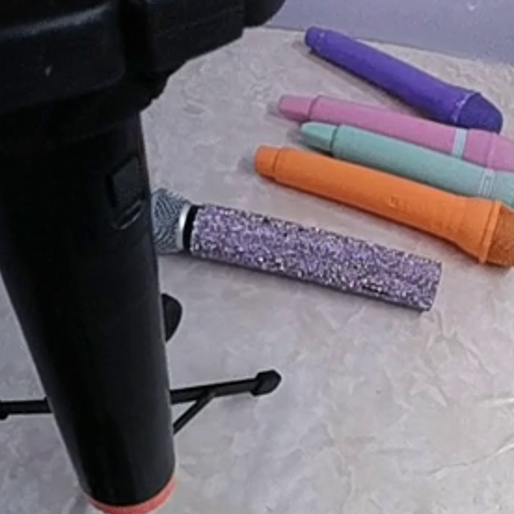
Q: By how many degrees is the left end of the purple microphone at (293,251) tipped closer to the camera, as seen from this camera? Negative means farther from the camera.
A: -5
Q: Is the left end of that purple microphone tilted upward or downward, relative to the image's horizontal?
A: up
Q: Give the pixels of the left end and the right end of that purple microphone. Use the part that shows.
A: (149,216) and (435,293)
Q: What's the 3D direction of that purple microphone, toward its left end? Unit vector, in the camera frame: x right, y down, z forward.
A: x=-0.96, y=-0.24, z=0.14
